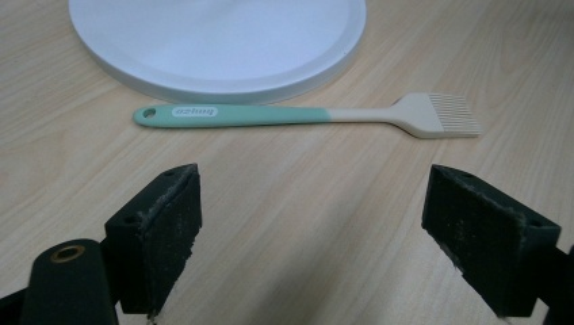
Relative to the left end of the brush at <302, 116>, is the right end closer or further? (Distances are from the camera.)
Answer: further
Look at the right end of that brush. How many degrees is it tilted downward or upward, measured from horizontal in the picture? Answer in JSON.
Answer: {"direction": "none", "degrees": 0}
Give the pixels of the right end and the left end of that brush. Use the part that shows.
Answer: <481, 115> and <133, 117>
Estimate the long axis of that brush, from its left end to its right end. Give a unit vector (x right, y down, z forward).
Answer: x=0.99, y=-0.03, z=0.13
